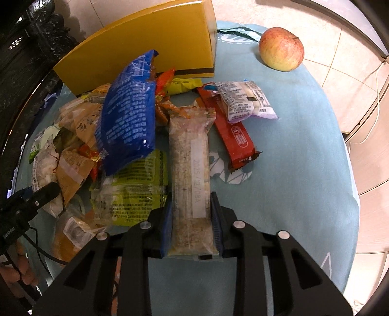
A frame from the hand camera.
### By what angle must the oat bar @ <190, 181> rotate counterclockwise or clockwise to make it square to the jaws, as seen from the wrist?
Turn it clockwise by 2 deg

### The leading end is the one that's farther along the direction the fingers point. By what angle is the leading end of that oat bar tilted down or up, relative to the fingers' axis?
Up by 56 deg

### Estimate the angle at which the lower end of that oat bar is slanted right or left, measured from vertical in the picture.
Right by 1 deg

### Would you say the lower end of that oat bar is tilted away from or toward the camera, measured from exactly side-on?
Toward the camera

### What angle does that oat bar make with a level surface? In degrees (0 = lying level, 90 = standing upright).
7 deg

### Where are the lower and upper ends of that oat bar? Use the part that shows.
<192, 256> and <189, 106>

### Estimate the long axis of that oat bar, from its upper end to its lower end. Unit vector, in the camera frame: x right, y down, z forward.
[0.03, 0.94, -0.33]

